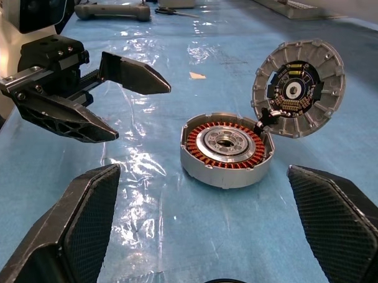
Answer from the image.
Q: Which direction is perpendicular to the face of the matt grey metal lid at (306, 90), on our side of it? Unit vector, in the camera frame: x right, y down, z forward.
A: [-0.80, 0.02, -0.60]
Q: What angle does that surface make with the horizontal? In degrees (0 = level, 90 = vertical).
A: 71 degrees
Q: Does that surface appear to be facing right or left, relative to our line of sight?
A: left
